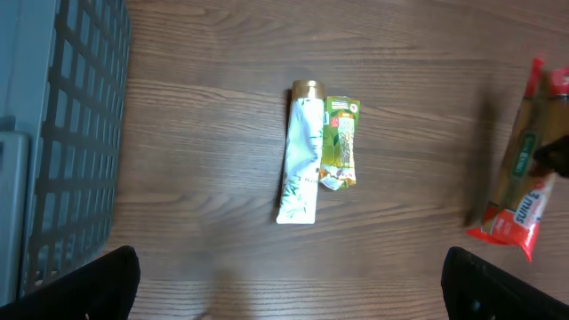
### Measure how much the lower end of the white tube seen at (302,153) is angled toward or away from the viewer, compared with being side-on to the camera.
6° toward the viewer.

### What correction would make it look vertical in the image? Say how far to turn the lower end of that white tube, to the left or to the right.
Turn it 5° to the right.

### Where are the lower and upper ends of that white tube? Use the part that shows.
(296,225) and (308,80)

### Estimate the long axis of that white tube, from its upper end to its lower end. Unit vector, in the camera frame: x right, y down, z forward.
x=-0.09, y=0.99, z=-0.06

